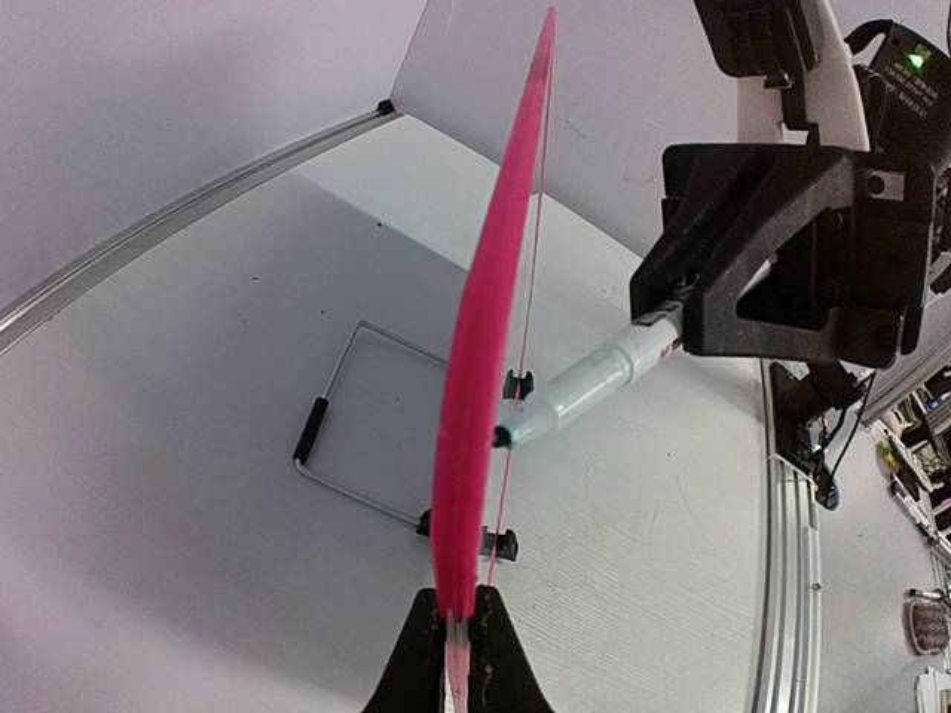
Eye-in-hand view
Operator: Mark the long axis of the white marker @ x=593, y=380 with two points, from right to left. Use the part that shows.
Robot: x=689, y=313 and x=495, y=444
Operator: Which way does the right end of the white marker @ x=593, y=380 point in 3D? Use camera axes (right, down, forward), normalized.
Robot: x=0.80, y=-0.43, z=0.43
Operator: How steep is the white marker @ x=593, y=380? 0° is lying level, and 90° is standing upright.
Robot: 16°
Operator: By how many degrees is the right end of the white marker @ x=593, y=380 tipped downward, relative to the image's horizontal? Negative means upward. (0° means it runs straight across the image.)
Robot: -34
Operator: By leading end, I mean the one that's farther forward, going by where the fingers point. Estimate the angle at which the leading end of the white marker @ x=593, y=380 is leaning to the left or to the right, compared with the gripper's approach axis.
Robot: To the right by 55°
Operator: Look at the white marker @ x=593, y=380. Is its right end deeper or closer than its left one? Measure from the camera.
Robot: Deeper
